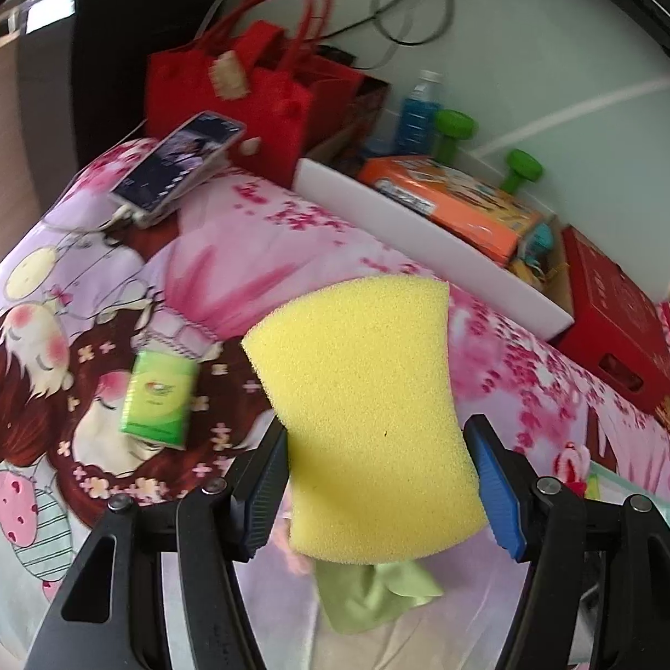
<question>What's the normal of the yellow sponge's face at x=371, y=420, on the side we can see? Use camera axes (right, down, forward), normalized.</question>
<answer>(-0.29, -0.16, -0.94)</answer>
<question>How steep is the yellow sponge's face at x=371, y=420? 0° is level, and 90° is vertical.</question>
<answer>38 degrees</answer>
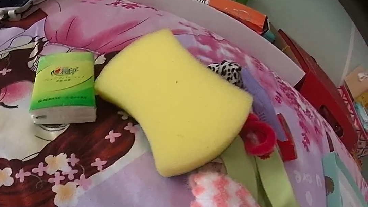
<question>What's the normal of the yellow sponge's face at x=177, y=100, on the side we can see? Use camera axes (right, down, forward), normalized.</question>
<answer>(-0.10, -0.43, -0.90)</answer>
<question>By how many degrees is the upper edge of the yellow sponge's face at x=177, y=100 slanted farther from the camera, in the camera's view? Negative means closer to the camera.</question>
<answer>26</answer>
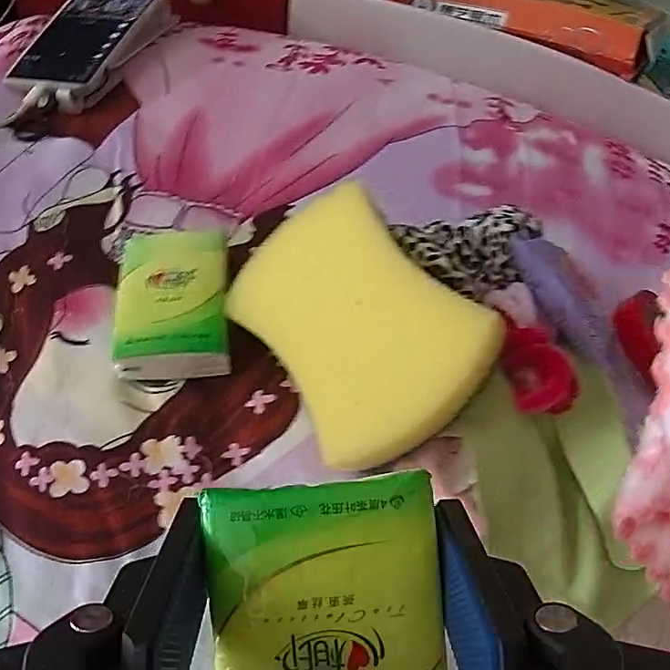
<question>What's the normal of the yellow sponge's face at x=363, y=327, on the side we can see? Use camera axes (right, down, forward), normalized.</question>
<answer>(-0.41, -0.26, -0.87)</answer>
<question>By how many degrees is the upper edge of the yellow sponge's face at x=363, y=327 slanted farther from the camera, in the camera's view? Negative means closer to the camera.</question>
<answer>17</answer>
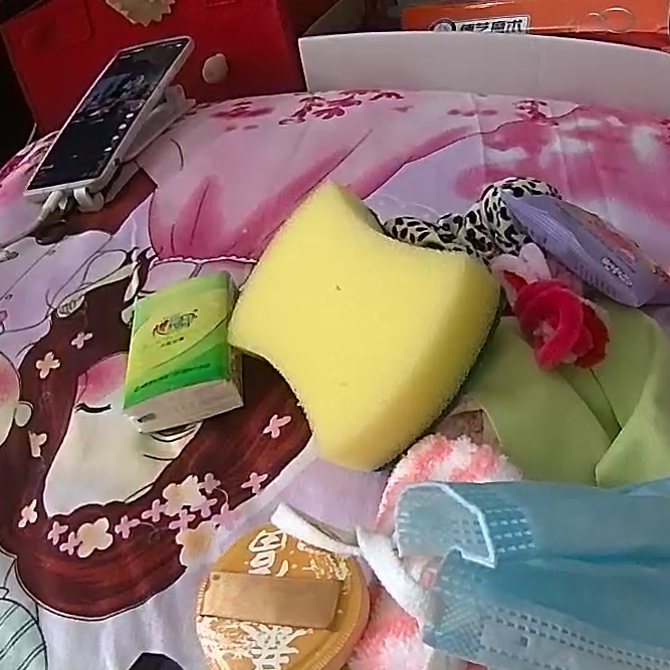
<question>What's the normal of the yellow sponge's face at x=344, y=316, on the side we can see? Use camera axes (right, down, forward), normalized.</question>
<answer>(-0.65, -0.31, -0.70)</answer>
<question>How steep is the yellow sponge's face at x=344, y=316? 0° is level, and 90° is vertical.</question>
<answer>35 degrees</answer>
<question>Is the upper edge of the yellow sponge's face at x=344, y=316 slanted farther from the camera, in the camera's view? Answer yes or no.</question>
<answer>yes</answer>
